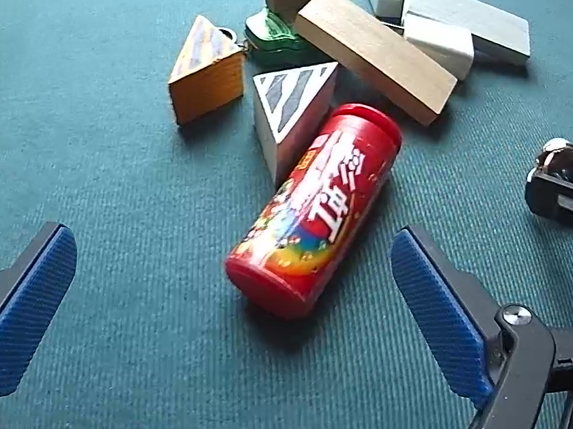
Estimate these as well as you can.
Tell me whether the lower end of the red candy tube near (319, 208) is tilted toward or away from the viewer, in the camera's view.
Toward
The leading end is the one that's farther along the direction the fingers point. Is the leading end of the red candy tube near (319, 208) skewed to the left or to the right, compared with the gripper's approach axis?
Right
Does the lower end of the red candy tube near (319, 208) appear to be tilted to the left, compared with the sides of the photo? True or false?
True
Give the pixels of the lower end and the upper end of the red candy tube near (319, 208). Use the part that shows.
(255, 302) and (378, 110)
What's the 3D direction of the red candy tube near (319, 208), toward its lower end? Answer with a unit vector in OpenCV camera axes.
(-0.51, 0.75, -0.42)
